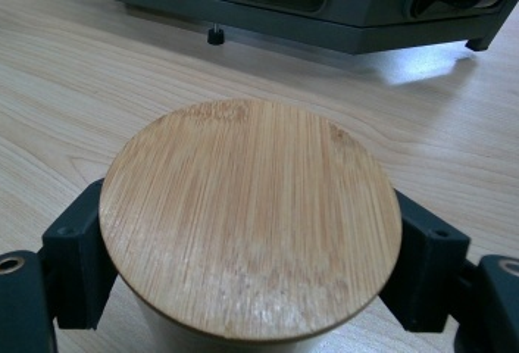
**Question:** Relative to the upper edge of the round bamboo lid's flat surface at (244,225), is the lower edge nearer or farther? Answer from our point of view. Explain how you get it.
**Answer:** Normal (right, down, forward): [0.11, -0.67, -0.73]
Result: Nearer.

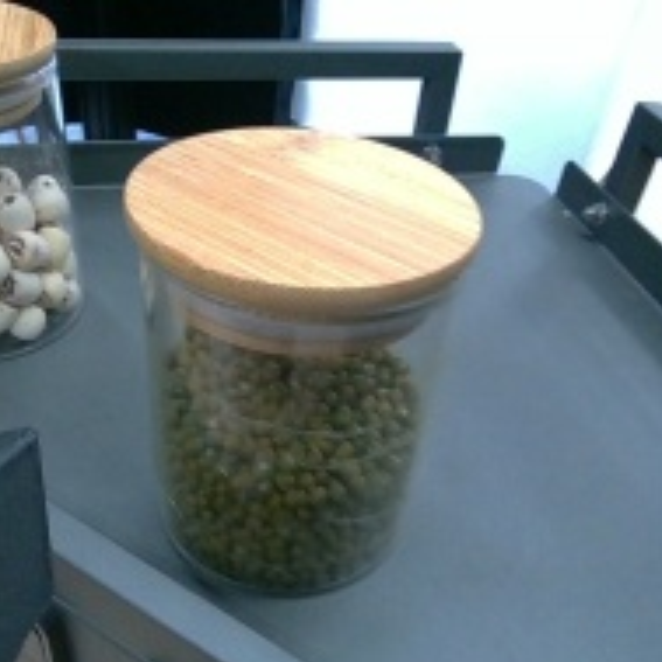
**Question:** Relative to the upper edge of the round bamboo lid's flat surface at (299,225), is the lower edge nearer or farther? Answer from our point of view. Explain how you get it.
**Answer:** Normal (right, down, forward): [0.11, -0.82, -0.57]
Result: Nearer.

